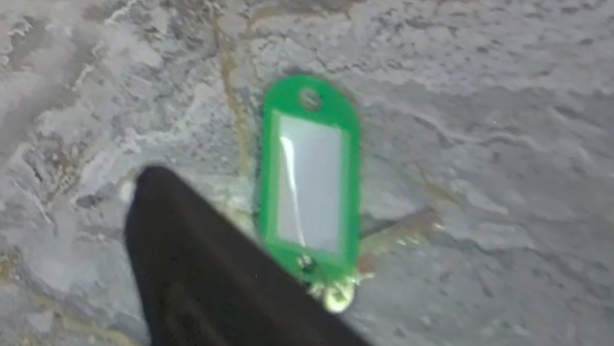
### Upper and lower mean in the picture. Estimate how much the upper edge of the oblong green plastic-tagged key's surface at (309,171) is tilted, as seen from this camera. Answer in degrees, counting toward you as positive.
0

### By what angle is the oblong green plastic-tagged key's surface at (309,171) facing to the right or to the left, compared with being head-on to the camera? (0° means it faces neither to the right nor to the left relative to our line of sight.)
Right by 14°

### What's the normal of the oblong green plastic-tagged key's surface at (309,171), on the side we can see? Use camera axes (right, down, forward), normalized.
x=0.24, y=-0.01, z=-0.97

